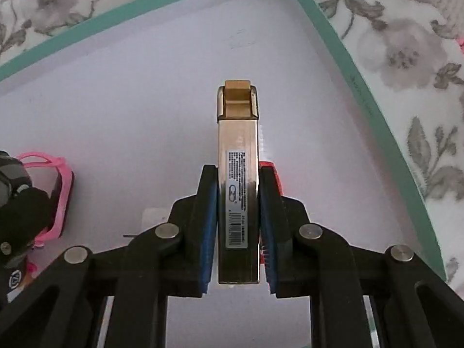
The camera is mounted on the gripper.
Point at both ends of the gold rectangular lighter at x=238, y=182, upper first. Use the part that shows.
x=236, y=80 and x=239, y=283
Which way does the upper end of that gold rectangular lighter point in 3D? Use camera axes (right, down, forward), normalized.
[-0.01, -1.00, 0.07]
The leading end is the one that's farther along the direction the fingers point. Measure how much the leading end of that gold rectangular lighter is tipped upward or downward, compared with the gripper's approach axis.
Up by 56°.
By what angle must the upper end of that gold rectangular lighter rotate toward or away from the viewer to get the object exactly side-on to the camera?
Turn it toward the viewer by 3°.
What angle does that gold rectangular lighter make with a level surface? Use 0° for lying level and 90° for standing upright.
6°.
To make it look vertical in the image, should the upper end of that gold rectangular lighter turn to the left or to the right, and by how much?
Turn it right by 1°.
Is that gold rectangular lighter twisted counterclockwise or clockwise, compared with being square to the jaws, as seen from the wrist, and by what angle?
CCW by 1°.
